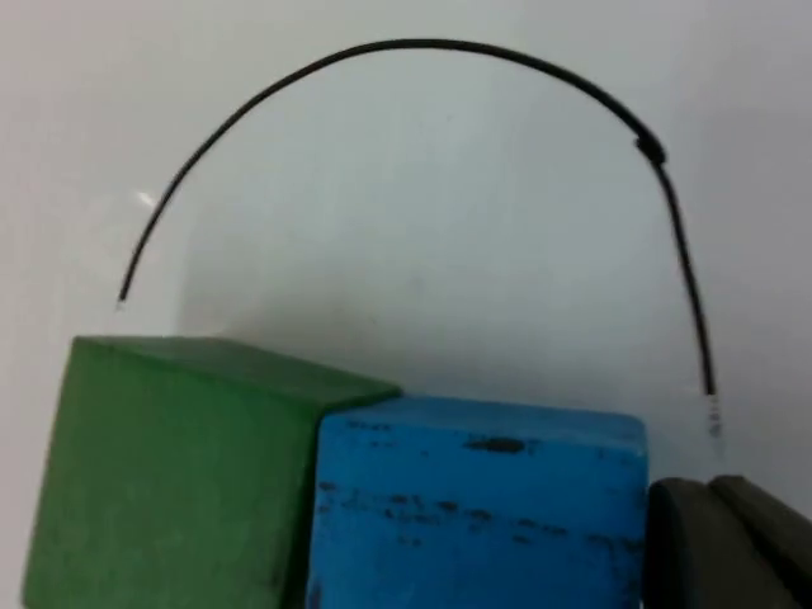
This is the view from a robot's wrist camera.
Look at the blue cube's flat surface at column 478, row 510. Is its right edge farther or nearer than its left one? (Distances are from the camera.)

Nearer

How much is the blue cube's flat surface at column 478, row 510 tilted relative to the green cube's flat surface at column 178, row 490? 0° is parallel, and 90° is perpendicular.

2 deg

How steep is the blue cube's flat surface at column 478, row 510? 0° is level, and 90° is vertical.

3 deg

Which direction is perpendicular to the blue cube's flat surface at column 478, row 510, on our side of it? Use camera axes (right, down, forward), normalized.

x=-0.32, y=-0.12, z=-0.94

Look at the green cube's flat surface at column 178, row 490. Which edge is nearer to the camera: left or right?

The right edge

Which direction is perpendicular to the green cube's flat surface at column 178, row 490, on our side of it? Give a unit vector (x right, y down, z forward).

x=-0.30, y=-0.11, z=-0.95

